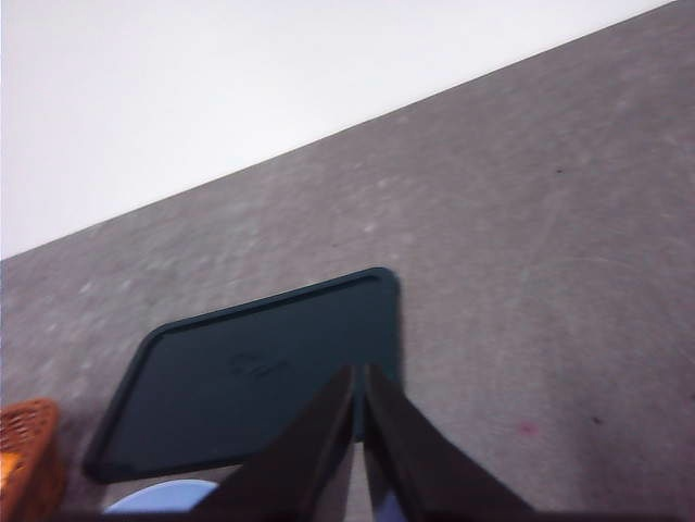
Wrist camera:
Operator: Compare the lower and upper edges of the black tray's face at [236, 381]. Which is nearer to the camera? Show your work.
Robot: Normal (right, down, forward): (-0.38, -0.73, -0.57)
Result: Lower.
